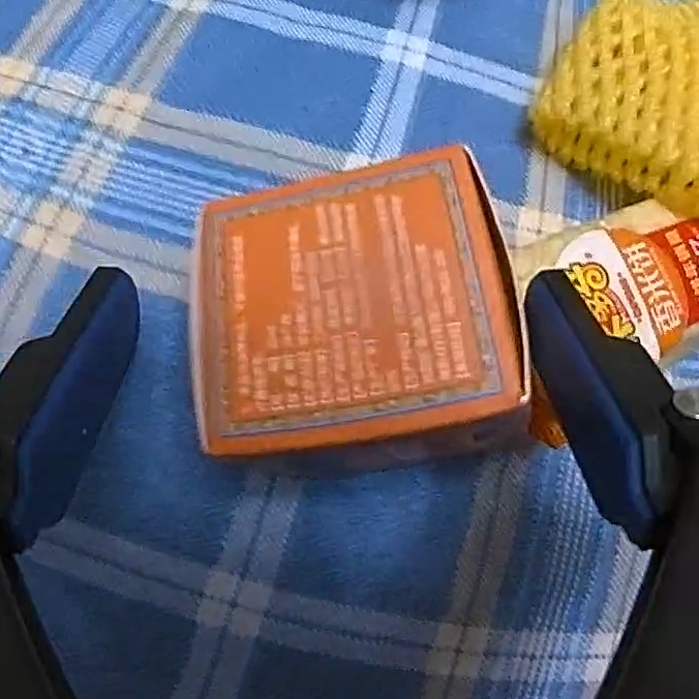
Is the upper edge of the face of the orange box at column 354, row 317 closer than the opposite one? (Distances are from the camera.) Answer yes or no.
No.
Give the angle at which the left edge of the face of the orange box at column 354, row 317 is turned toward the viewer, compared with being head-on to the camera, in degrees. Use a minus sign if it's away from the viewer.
-9
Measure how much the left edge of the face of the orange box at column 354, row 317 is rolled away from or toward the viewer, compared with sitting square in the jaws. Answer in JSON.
{"direction": "away", "degrees": 11}
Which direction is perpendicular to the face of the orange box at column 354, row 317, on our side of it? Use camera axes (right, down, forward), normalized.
x=-0.16, y=-0.22, z=-0.96
